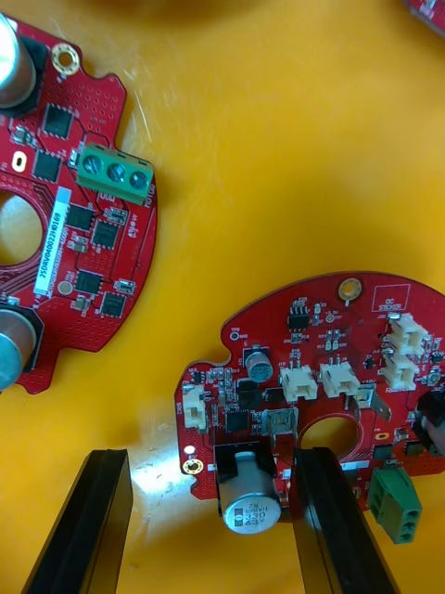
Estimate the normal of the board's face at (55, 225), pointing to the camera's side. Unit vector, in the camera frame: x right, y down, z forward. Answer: x=0.25, y=0.28, z=-0.93
